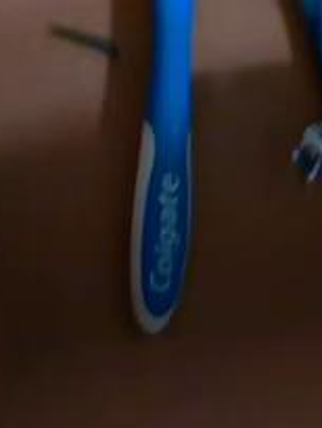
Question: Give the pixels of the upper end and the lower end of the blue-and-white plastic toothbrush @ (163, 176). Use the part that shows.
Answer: (177, 0) and (151, 333)

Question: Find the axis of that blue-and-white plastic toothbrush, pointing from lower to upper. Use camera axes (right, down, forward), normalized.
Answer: [0.08, -0.99, -0.12]

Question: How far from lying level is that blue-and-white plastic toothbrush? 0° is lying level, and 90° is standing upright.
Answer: 2°

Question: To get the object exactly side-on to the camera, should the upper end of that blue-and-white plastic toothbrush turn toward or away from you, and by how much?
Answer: turn it away from me by 4°

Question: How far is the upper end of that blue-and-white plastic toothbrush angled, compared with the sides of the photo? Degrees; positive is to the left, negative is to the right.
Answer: -4

